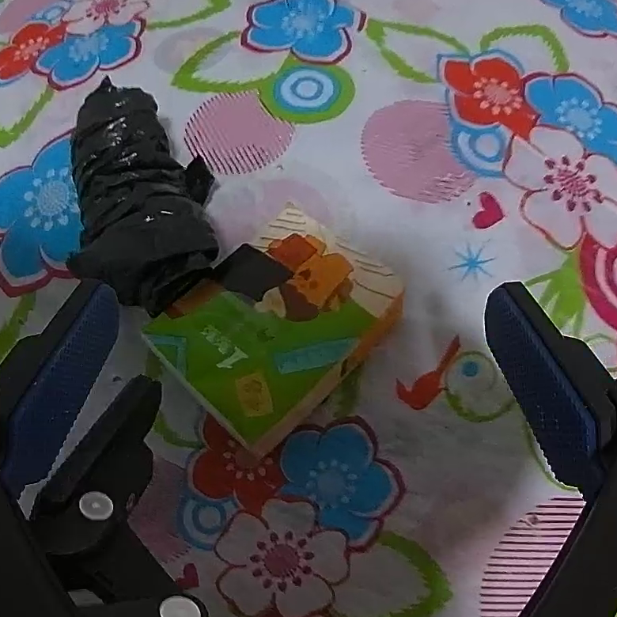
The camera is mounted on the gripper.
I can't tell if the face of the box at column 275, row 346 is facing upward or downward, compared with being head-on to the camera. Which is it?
up

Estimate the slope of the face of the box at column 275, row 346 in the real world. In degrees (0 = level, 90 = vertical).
2 degrees

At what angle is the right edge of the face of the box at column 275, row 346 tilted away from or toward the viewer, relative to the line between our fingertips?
toward by 2 degrees

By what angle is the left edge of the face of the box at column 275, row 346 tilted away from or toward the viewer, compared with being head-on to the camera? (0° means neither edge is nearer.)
away by 5 degrees

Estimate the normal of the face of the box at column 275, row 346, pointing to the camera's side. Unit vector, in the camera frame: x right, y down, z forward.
x=-0.02, y=-0.38, z=-0.93

